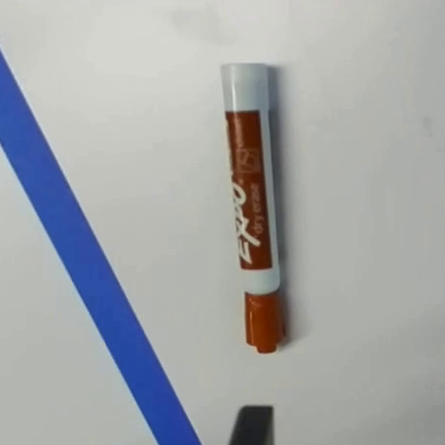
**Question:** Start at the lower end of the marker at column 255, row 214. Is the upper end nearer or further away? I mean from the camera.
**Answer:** Nearer

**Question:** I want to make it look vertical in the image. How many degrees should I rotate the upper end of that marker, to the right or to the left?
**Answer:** Turn it 5 degrees right

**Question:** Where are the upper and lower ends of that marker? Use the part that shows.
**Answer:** column 243, row 64 and column 267, row 353

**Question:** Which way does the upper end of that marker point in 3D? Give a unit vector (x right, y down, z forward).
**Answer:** [-0.09, -0.97, -0.21]

